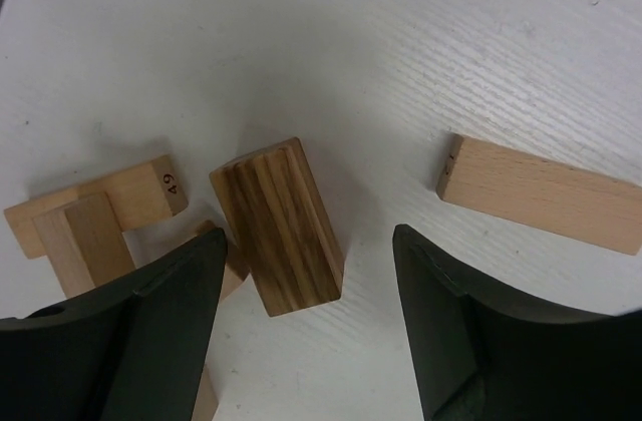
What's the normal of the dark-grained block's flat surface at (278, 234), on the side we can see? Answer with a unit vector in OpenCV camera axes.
[-0.13, 0.31, -0.94]
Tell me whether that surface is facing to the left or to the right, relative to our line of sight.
left
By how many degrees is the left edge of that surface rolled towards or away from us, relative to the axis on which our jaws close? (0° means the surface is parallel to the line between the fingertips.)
away by 7 degrees
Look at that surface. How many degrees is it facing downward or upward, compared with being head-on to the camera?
down by 22 degrees
